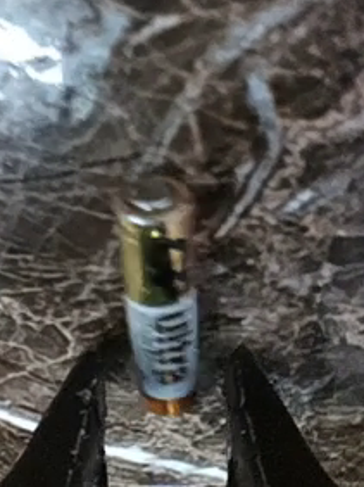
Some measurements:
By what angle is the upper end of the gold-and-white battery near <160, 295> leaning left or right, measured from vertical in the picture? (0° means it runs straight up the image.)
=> Left by 5 degrees
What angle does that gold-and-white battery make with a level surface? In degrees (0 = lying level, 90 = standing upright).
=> 4 degrees
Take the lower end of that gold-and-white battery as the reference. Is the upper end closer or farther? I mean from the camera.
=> Closer
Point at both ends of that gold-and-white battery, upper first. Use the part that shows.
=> <151, 176> and <170, 414>
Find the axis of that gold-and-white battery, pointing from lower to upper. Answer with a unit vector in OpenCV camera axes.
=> [-0.04, -0.81, -0.58]
